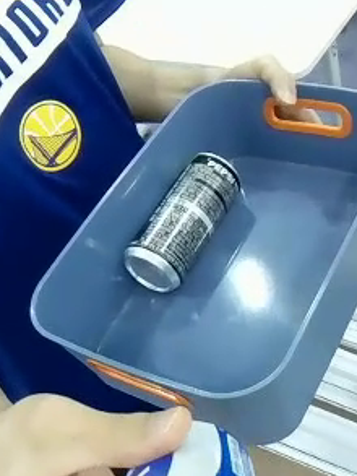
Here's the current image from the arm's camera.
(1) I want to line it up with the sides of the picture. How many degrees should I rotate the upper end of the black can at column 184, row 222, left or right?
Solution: turn it 33° left
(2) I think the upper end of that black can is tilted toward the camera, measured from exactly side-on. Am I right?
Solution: no
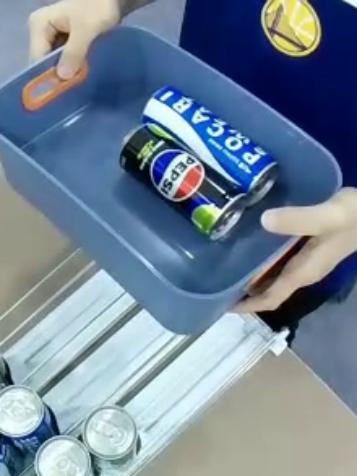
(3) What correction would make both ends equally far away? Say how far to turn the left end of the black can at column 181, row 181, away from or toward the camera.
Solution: turn it 17° toward the camera
